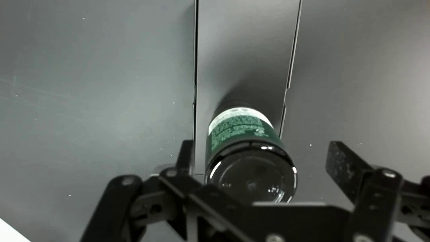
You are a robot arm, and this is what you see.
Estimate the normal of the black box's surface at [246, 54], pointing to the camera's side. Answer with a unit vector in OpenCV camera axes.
[0.00, 0.33, -0.95]
